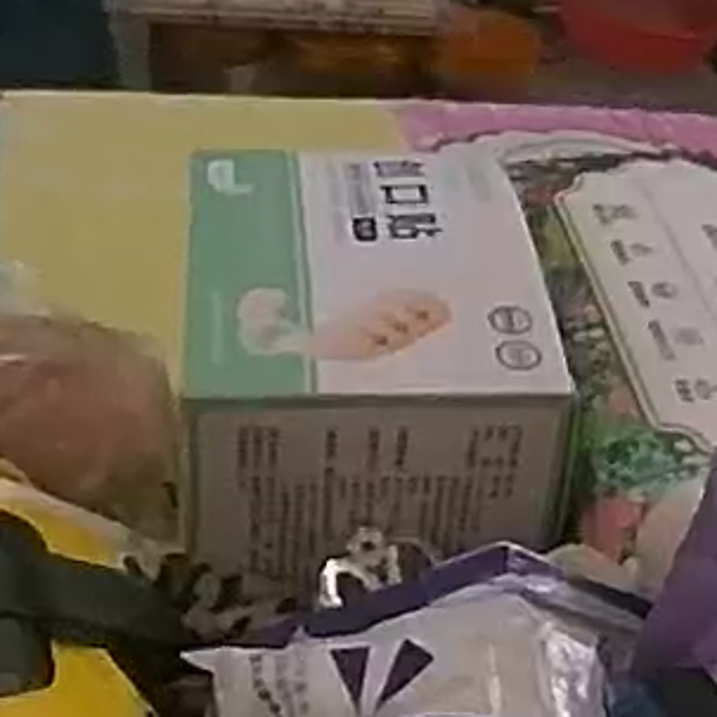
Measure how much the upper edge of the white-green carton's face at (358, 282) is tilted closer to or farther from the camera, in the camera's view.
56 degrees farther
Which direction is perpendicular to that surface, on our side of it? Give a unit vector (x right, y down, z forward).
(0.01, -0.80, -0.60)
